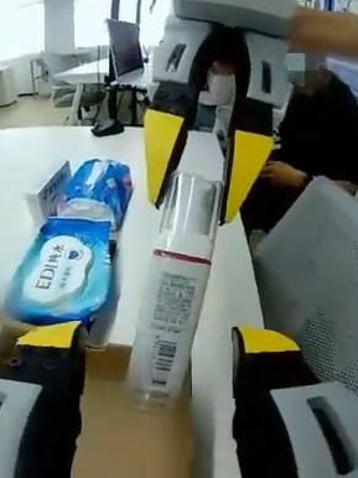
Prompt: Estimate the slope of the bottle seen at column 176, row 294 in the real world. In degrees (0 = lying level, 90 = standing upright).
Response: 44°

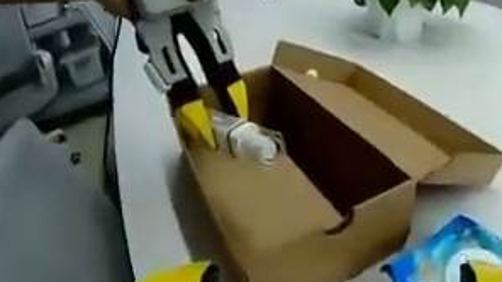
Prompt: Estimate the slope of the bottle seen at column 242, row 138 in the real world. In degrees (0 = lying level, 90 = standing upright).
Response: 4°

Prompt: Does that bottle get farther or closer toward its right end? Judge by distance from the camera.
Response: closer

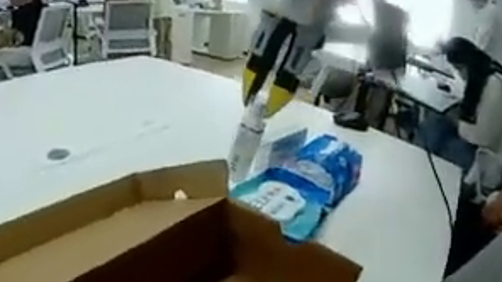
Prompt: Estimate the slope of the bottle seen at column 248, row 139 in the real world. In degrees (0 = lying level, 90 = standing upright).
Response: 82°

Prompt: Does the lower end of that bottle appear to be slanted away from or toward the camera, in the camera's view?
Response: away

